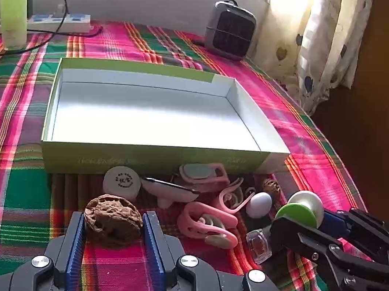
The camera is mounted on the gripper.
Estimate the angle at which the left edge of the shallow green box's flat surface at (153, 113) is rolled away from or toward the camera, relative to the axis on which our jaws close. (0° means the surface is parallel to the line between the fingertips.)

6 degrees toward

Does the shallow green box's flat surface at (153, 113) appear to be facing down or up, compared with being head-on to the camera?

Up

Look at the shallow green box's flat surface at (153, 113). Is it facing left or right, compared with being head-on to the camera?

Right

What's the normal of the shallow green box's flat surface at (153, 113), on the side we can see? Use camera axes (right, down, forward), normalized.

x=0.38, y=-0.68, z=-0.63

